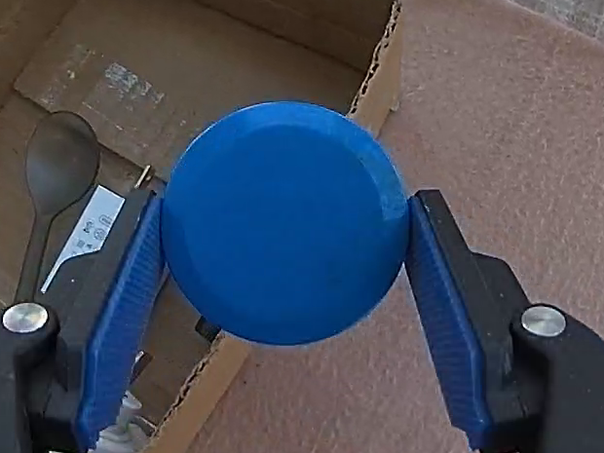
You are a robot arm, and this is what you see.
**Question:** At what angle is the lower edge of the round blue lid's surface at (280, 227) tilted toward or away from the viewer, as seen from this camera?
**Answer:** Away by 9 deg

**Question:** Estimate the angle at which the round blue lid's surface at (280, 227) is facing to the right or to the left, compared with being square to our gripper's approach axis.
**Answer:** Left by 3 deg

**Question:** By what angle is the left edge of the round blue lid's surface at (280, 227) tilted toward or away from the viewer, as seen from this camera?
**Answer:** Away by 3 deg

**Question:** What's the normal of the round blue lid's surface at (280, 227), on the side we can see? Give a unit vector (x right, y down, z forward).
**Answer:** x=-0.01, y=0.15, z=-0.99

